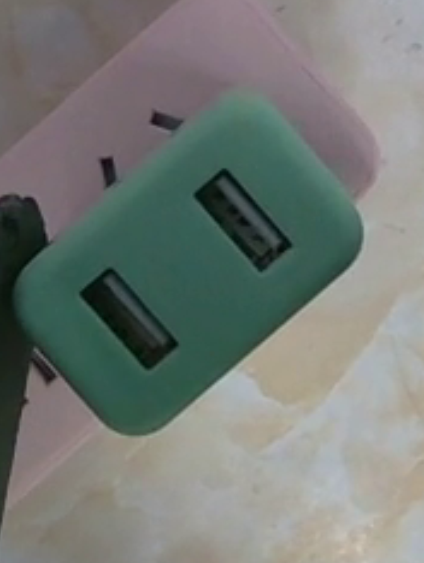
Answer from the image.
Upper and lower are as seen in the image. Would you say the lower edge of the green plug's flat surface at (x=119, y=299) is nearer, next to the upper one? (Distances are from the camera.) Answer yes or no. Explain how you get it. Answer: Normal (right, down, forward): [-0.09, 0.24, -0.97]
Result: no
